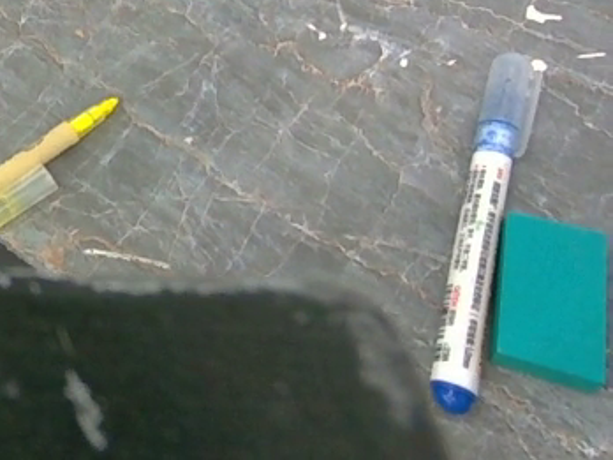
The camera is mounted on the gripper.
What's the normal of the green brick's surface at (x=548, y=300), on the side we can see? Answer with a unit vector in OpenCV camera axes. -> x=0.05, y=-0.38, z=-0.92
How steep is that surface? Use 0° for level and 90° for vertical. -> 2 deg.
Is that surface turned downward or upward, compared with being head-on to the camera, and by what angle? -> Upward by 20 deg.
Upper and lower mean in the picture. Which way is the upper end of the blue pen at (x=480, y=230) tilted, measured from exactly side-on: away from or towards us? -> Away from us.
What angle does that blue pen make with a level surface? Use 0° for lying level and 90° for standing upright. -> 1 deg.
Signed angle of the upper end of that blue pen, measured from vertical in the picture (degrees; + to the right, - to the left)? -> 11
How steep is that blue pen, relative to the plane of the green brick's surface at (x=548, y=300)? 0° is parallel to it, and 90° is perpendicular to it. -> 2 deg.
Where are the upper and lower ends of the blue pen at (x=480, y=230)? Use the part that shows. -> (x=514, y=53) and (x=446, y=411)
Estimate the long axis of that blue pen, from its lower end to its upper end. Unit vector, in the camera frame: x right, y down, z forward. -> x=0.27, y=-0.87, z=0.41
